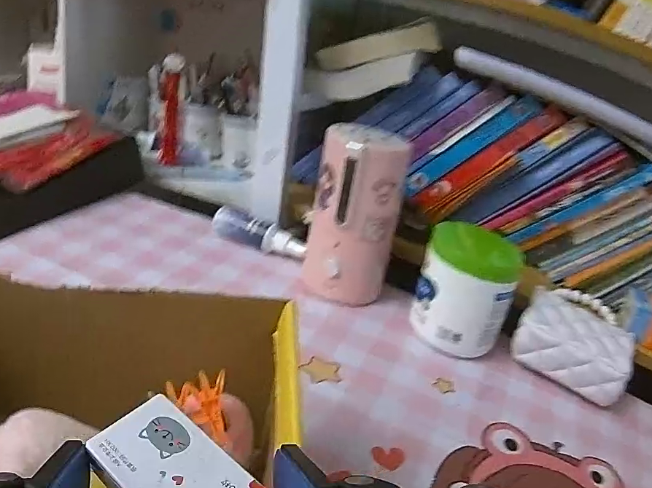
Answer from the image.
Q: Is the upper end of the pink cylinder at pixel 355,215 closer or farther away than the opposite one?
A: closer
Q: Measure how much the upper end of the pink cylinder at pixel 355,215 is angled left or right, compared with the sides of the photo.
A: 11° right
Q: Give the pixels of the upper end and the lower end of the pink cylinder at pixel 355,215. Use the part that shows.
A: 371,127 and 337,302
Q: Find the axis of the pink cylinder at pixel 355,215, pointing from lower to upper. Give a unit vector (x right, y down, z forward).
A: x=0.18, y=-0.90, z=-0.41
